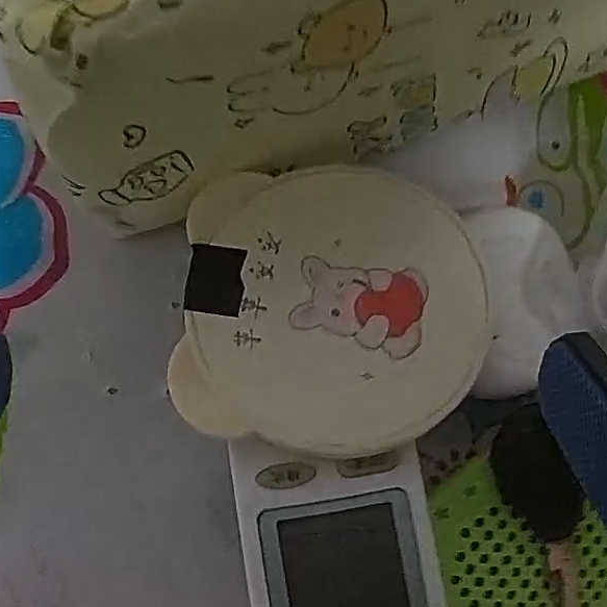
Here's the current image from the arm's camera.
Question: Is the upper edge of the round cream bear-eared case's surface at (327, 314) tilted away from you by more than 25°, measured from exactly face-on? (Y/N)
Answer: N

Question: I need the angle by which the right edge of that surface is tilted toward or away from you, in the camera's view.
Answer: 3° away from me.

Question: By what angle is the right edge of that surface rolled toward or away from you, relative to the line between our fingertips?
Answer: 2° toward me.

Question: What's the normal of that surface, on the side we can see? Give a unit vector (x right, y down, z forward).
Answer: [0.02, -0.30, -0.95]

